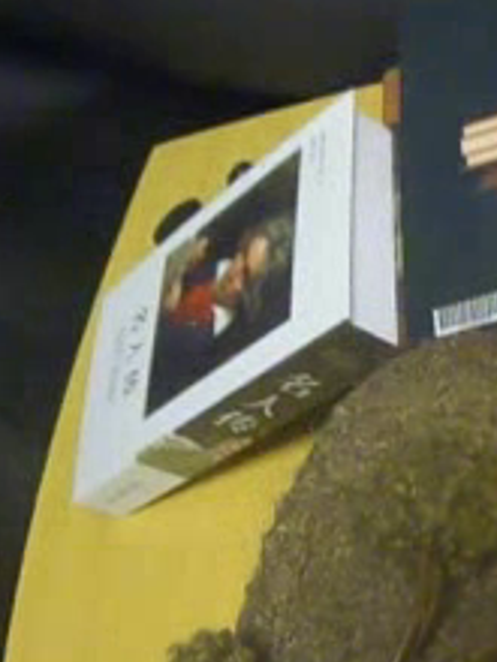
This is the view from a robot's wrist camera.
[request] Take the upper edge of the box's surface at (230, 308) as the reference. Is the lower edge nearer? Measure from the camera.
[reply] yes
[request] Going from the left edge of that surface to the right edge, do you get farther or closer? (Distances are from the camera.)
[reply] closer
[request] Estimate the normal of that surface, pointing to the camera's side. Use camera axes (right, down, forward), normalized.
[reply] (-0.81, -0.35, -0.47)
